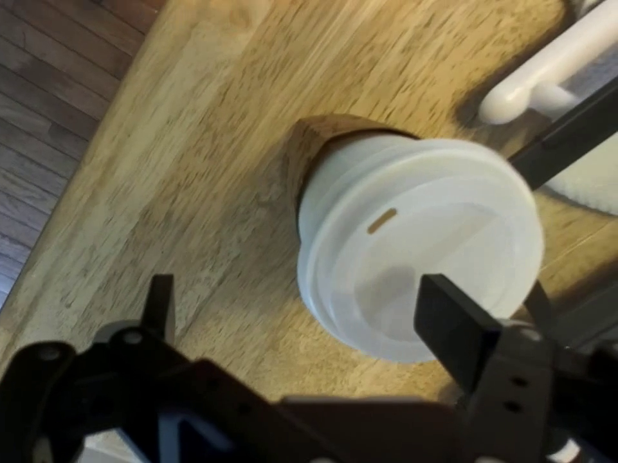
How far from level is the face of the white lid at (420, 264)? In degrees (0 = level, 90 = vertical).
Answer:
1°.
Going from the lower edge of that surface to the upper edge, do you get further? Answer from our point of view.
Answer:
No.
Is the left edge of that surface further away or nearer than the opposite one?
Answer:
Nearer.
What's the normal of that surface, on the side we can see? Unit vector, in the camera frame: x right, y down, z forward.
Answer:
x=0.22, y=0.46, z=-0.86
